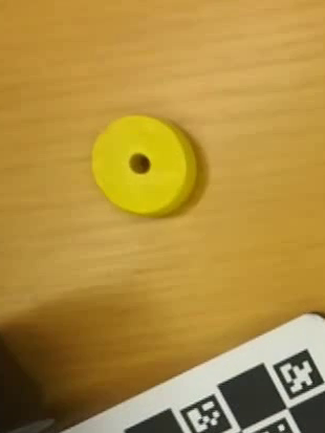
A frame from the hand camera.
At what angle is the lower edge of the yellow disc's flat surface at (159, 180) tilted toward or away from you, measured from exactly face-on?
toward by 3°
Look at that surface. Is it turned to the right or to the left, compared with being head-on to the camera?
left
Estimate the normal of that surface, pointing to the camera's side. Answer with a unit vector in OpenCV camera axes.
x=-0.42, y=0.00, z=-0.91
